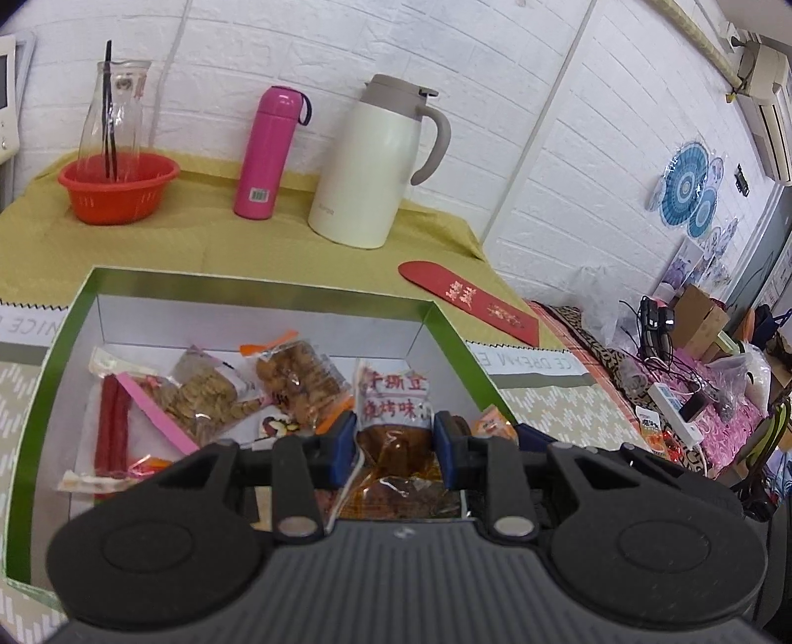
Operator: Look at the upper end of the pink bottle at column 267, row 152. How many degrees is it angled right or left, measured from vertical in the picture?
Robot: right by 15°
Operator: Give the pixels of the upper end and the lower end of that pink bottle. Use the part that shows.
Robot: column 286, row 87 and column 251, row 219
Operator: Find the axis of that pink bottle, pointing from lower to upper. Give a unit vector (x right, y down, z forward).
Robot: x=0.31, y=-0.84, z=-0.45
